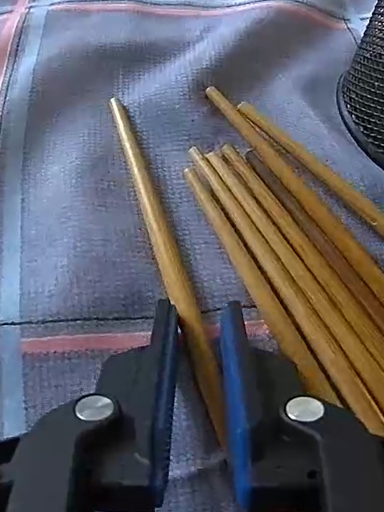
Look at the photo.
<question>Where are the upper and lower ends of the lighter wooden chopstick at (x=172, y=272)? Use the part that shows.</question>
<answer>(x=116, y=97) and (x=233, y=444)</answer>
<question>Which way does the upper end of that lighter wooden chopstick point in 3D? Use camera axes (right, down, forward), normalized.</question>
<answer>(-0.31, -0.86, 0.42)</answer>
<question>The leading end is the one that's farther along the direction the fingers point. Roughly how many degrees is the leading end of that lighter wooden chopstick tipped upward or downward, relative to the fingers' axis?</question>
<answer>Upward by 41°.</answer>
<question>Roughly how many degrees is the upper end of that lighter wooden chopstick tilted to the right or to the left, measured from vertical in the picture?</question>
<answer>To the left by 19°.</answer>
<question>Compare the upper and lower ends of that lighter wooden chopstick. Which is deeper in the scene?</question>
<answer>The upper end.</answer>
